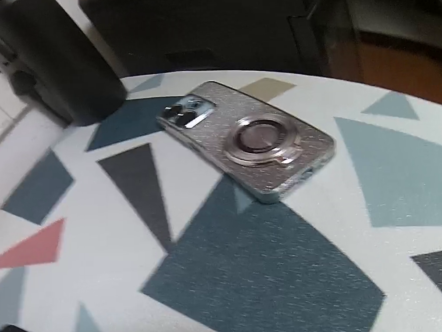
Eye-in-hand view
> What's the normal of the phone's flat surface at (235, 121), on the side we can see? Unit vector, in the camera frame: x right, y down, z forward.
x=-0.33, y=-0.68, z=-0.66
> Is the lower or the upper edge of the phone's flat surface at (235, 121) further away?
upper
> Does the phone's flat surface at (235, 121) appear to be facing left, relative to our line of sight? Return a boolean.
true
